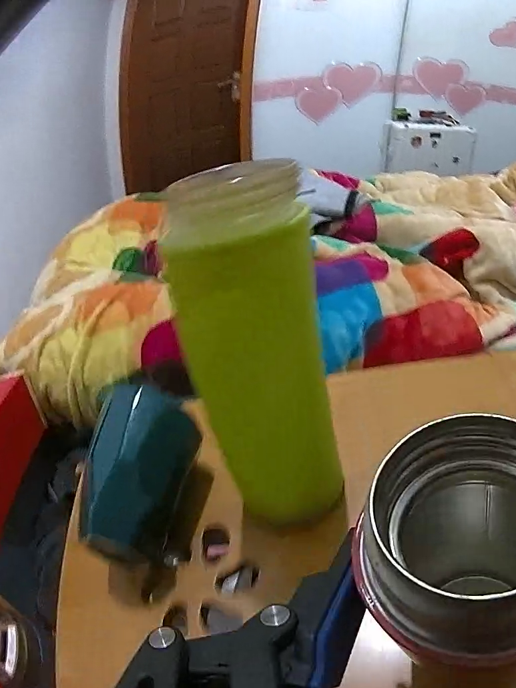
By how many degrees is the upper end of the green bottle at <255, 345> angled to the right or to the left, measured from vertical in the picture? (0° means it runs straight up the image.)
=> left by 13 deg
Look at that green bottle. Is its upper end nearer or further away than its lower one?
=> nearer
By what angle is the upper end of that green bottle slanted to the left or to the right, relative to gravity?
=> left by 2 deg
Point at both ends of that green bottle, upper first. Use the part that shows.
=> <229, 165> and <309, 522>
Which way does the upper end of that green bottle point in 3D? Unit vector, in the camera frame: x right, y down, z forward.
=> (-0.22, -0.84, -0.49)
